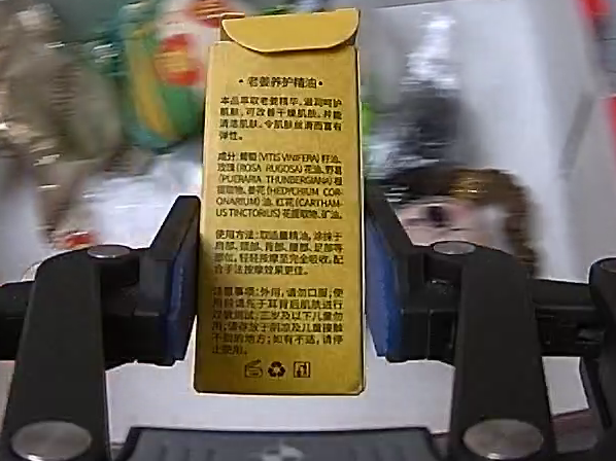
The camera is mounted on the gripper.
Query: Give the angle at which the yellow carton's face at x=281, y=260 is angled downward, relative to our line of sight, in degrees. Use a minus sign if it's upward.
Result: -2
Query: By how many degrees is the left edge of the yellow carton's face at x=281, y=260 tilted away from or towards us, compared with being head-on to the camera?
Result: 0 degrees.
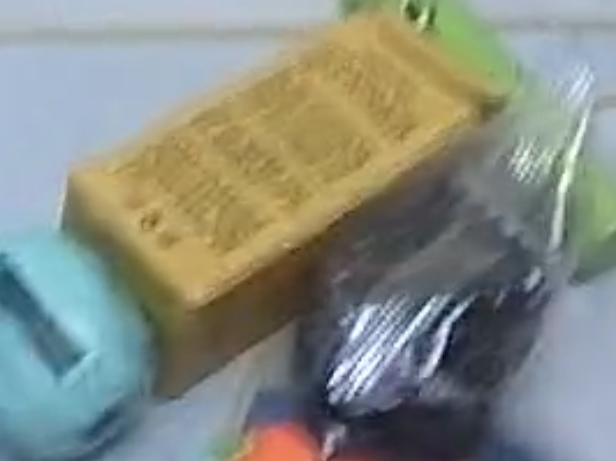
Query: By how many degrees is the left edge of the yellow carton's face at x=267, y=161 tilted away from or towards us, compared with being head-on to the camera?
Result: Towards by 15 degrees.
